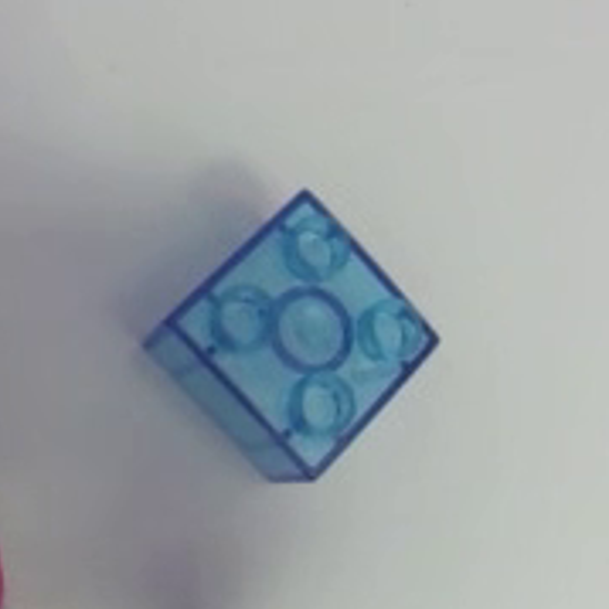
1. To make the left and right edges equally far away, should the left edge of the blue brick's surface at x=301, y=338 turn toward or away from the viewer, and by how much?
Turn it 20° away from the viewer
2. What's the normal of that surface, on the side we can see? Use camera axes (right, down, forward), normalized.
x=0.35, y=-0.23, z=-0.91
